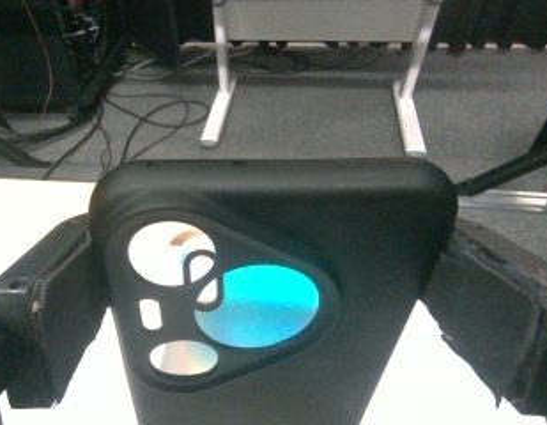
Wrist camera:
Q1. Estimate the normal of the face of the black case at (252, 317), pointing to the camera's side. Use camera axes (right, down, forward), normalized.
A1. [0.13, 0.46, -0.88]

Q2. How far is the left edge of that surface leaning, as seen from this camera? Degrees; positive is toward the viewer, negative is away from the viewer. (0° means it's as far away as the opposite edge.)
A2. 6

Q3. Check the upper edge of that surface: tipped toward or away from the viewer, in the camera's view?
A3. Toward the viewer.

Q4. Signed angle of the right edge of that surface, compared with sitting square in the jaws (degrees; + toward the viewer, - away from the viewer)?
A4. -1

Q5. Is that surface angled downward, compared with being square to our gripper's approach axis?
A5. Yes.

